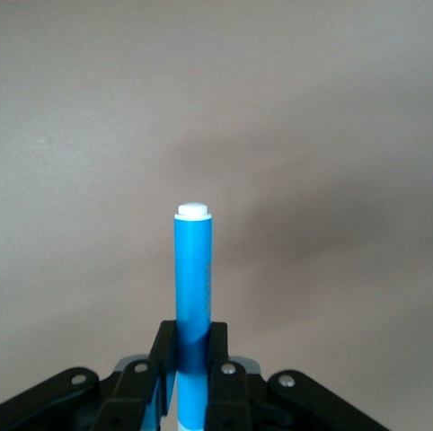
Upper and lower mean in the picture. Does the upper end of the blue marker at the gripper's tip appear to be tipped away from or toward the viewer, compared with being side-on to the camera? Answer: toward
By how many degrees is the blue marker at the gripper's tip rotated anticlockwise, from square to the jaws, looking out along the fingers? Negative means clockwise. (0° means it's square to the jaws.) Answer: -2
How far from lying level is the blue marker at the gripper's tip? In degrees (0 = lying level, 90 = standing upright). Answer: 3 degrees
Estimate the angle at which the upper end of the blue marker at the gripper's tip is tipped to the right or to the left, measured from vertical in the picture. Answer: 1 degree right
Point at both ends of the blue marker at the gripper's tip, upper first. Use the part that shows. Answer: (x=194, y=203) and (x=192, y=430)
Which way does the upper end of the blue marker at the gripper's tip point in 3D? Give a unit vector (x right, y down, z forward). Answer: (0.02, -0.99, -0.17)
